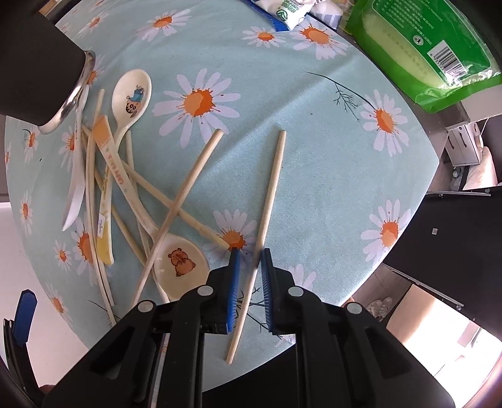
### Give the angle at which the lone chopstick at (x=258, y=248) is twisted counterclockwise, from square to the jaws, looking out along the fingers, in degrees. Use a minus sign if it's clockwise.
-12

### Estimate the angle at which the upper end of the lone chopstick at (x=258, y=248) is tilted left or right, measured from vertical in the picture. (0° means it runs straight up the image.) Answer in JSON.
{"direction": "right", "degrees": 13}

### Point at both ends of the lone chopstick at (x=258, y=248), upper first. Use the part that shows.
(x=283, y=130) and (x=229, y=364)

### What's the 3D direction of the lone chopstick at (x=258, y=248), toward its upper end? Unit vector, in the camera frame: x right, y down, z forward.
[0.21, -0.98, -0.01]

